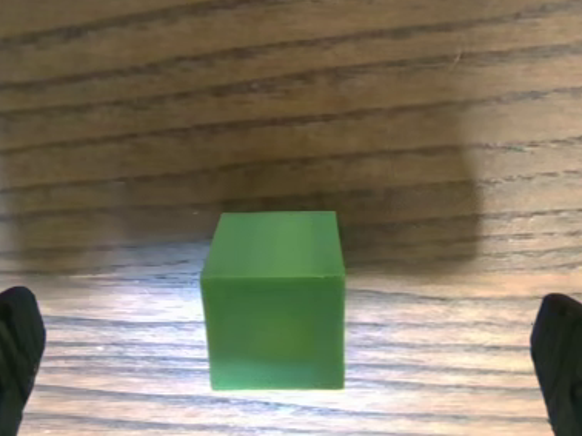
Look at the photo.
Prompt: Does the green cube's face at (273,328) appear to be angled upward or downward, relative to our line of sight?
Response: Down

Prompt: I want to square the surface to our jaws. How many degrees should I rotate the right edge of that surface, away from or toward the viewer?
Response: 0 degrees

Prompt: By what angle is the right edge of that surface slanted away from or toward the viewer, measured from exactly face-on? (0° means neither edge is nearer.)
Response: 3 degrees toward

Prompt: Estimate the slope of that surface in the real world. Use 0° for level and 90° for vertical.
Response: 1 degree

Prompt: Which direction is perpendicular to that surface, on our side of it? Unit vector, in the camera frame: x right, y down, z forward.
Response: [-0.01, 0.40, -0.92]

